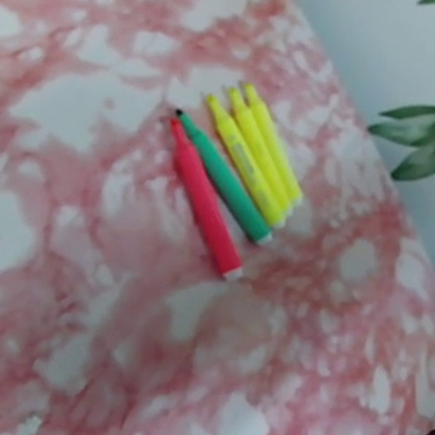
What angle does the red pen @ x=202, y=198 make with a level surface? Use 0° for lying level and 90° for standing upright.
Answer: 2°
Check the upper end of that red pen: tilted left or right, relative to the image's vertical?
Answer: left
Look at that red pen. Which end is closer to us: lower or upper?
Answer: lower
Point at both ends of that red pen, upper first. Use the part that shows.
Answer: x=174, y=117 and x=232, y=279
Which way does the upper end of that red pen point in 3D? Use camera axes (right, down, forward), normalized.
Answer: x=-0.34, y=-0.93, z=0.10
